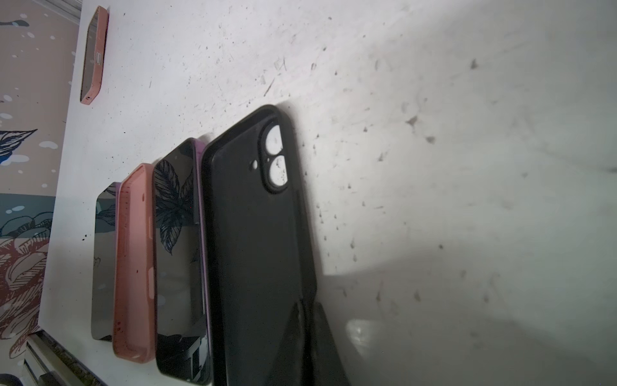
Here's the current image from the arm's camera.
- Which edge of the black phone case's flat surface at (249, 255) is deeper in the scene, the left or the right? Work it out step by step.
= Normal (right, down, forward): (-0.55, -0.09, -0.83)
Result: left
